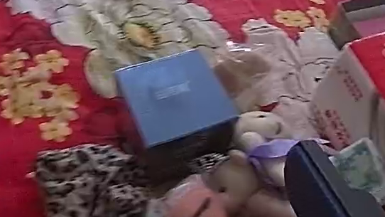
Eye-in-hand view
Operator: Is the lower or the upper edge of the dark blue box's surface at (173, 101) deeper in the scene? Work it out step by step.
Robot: Normal (right, down, forward): [0.13, -0.55, -0.83]
Result: upper
